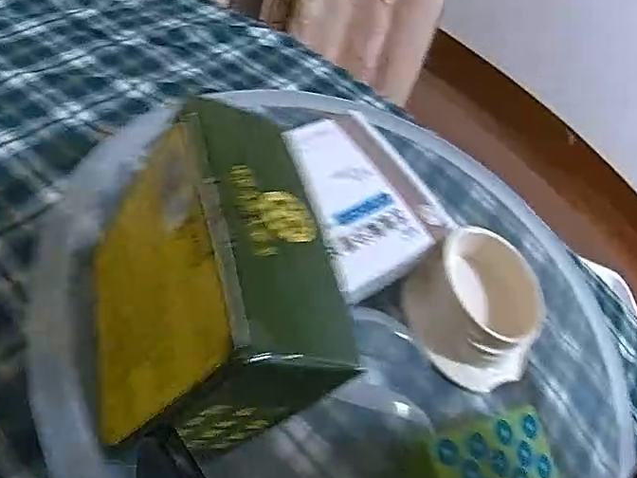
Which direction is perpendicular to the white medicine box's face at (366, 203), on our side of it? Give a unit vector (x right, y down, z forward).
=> x=0.37, y=-0.57, z=-0.73
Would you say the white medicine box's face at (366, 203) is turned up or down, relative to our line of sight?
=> Up
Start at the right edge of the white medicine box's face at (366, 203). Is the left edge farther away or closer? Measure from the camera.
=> Closer
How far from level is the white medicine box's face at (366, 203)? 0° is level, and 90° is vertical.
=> 8 degrees
